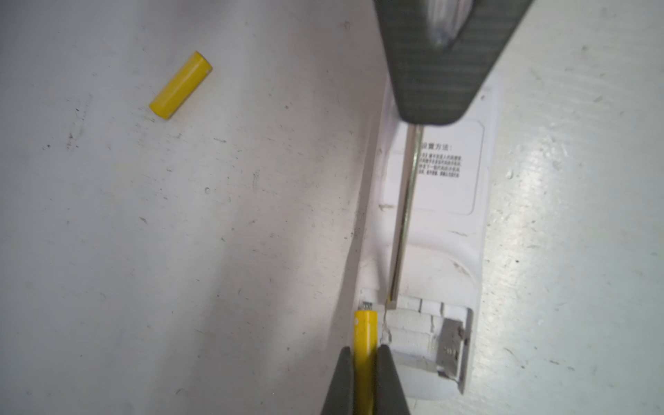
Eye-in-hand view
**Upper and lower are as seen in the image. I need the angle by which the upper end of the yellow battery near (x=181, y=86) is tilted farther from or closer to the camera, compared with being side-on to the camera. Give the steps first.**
Ends: upper (x=204, y=58); lower (x=156, y=114)
Axis, lower to upper (right, down, forward): x=0.68, y=-0.73, z=-0.03
Result: 5° closer

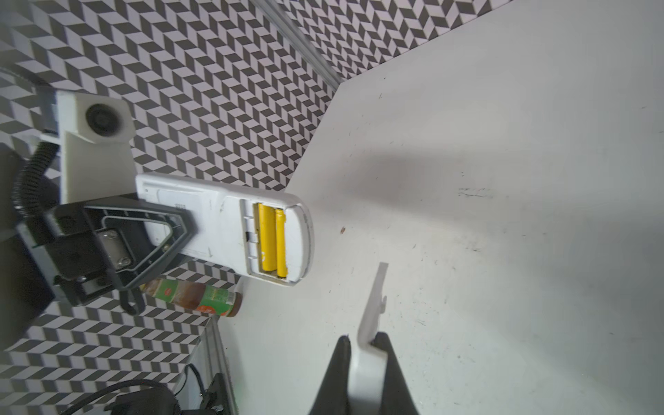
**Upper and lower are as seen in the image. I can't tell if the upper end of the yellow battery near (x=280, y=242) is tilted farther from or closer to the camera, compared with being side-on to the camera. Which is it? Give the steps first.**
Ends: upper (x=280, y=208); lower (x=281, y=277)
Axis, lower to upper (right, down, forward): x=0.04, y=-0.98, z=-0.22
Result: Closer

